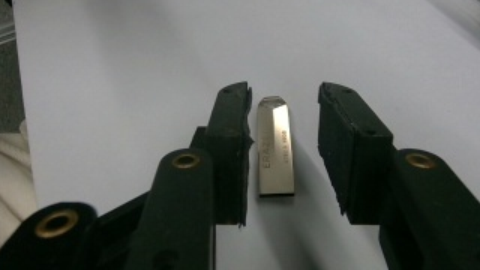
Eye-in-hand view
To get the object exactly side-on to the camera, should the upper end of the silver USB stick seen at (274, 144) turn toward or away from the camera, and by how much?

Turn it 24° toward the camera.

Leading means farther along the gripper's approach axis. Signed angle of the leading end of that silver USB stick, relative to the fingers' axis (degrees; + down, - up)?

-39

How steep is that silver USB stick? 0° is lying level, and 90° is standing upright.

1°.

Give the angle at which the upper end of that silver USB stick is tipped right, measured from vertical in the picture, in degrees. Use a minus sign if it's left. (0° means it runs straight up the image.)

-3

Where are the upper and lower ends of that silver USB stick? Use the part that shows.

(272, 96) and (276, 195)

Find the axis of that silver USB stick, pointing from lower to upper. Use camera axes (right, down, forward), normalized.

[0.01, -0.90, 0.43]

